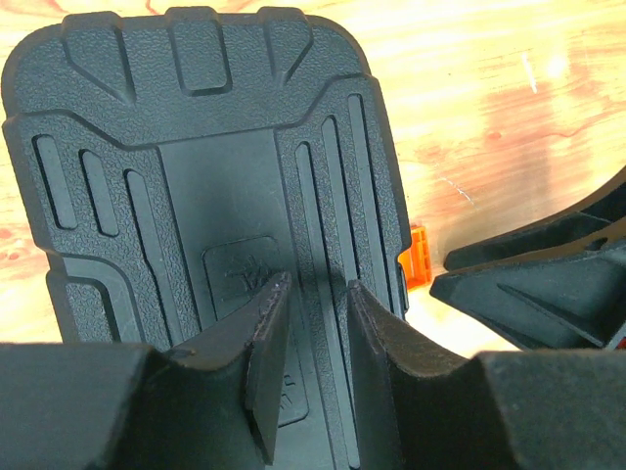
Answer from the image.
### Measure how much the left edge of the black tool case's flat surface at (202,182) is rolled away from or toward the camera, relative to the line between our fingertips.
Toward the camera by 15°.

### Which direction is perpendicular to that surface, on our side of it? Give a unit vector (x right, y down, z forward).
(0.23, 0.11, -0.97)

